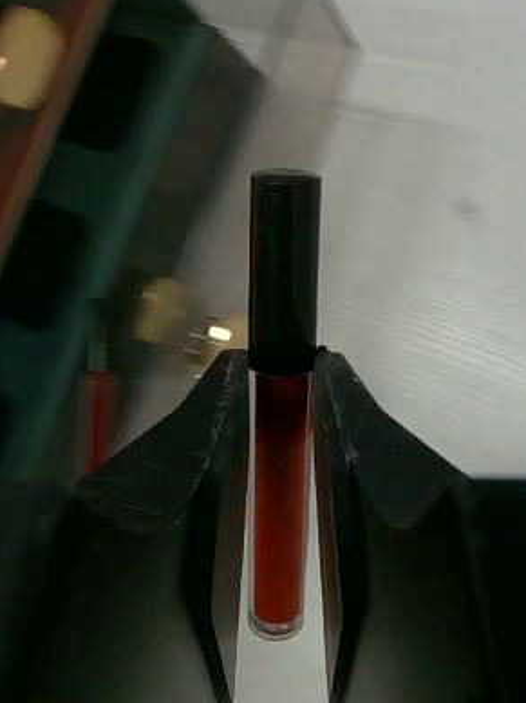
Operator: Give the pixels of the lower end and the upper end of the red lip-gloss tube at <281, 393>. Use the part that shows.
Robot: <281, 638> and <281, 170>
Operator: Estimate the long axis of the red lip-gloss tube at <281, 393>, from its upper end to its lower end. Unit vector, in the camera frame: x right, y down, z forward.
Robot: [0.01, 0.93, 0.36]
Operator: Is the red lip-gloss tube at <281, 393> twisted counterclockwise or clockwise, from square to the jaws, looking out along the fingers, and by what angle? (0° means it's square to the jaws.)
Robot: 1 degree clockwise
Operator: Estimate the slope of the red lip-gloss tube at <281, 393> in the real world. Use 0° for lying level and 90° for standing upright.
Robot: 26 degrees
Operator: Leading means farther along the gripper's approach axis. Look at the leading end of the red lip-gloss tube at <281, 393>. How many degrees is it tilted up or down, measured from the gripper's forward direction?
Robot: 55 degrees up
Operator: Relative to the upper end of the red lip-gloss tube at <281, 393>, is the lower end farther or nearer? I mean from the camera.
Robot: farther
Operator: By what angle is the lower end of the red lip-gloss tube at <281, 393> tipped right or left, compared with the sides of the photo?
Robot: 0 degrees
